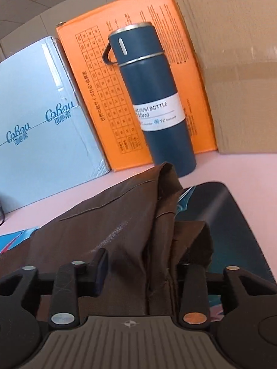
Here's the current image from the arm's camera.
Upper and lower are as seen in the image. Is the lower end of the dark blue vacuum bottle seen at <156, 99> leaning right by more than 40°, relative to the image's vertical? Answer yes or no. No.
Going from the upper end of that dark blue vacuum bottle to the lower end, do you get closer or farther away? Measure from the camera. Farther away.
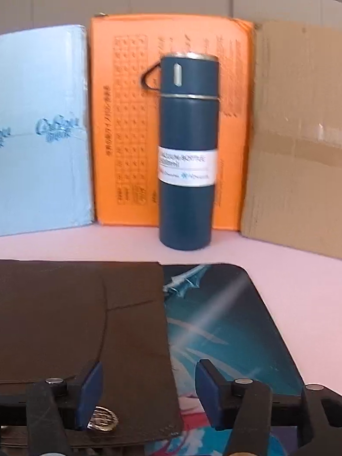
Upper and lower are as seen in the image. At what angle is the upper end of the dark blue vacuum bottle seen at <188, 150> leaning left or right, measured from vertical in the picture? 2° right.
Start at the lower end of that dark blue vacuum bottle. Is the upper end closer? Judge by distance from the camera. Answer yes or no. Yes.
